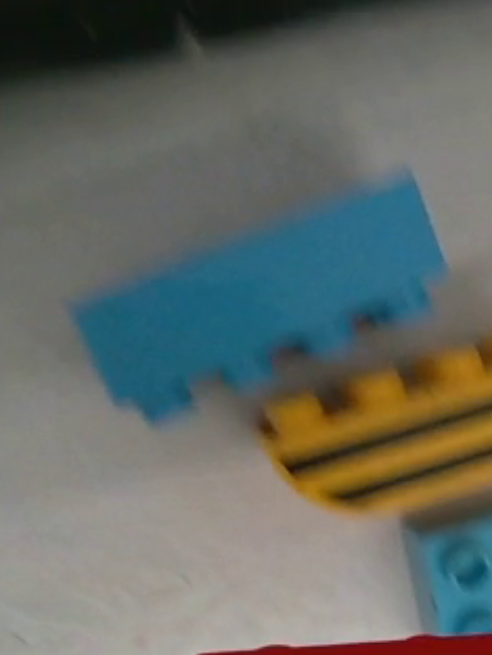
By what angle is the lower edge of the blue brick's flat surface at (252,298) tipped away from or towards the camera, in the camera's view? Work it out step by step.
Normal (right, down, forward): [0.06, -0.01, -1.00]
Result: towards the camera by 2°

